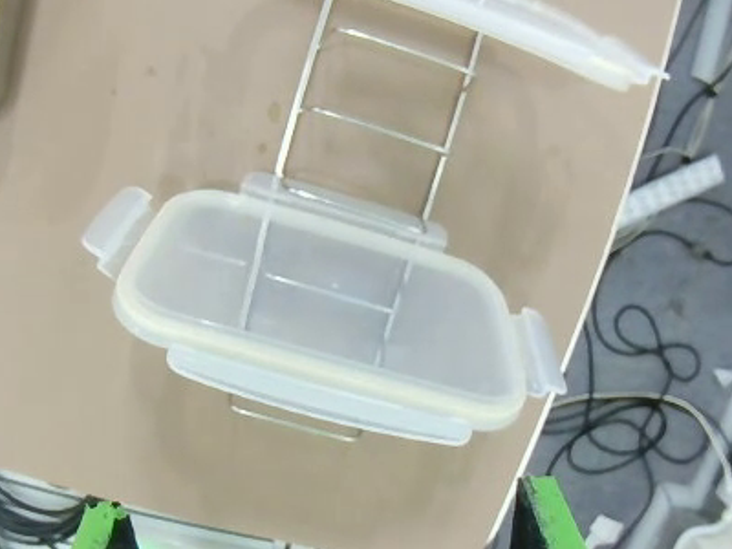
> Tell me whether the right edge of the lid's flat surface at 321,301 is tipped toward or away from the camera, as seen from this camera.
Away from the camera
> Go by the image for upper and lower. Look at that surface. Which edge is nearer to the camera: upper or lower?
The lower edge
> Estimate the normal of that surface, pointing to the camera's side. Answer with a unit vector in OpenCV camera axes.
[0.30, -0.85, -0.43]
